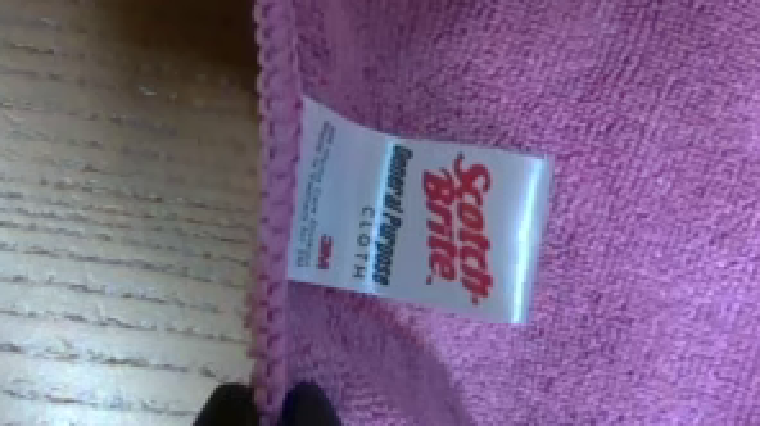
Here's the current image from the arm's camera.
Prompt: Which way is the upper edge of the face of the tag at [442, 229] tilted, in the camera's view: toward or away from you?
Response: toward

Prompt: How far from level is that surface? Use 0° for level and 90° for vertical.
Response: 9°

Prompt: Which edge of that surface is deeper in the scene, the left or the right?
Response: right

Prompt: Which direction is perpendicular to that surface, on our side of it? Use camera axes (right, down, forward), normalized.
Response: (0.34, 0.22, -0.91)

